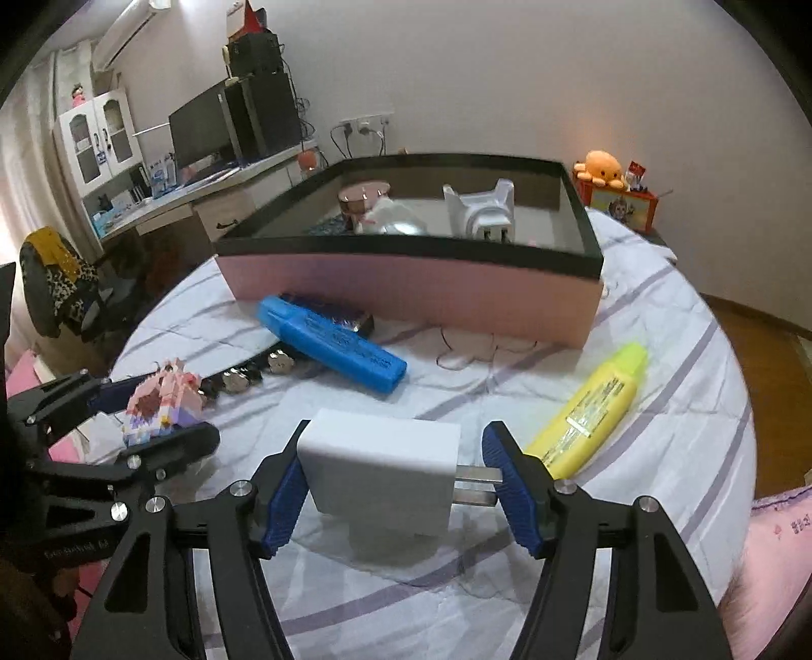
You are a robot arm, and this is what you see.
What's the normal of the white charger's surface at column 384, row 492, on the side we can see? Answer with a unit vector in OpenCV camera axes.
[-0.18, 0.37, -0.91]
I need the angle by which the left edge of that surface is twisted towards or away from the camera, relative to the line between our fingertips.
11° away
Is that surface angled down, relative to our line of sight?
Yes
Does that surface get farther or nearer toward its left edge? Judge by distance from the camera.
Farther
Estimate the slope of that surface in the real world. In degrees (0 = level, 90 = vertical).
70°
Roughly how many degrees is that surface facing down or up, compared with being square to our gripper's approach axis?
11° down
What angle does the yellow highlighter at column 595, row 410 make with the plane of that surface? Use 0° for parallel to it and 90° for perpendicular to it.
39°
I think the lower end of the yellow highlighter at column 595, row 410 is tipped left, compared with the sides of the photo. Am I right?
Yes
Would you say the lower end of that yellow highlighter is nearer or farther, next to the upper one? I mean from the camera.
Nearer
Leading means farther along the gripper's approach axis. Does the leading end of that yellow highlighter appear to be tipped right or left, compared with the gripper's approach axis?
Right
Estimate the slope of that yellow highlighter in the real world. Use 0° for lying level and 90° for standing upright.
4°
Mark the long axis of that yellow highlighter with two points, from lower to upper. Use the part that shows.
column 543, row 472 and column 641, row 343
